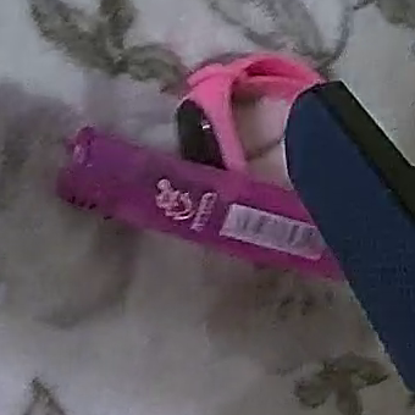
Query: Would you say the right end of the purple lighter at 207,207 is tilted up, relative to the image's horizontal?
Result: no
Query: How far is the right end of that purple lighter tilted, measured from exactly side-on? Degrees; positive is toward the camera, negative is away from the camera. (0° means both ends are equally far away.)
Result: -7
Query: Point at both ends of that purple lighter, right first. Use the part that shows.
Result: 351,255 and 64,152
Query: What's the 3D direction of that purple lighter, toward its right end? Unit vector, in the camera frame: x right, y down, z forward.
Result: (0.92, 0.36, 0.11)
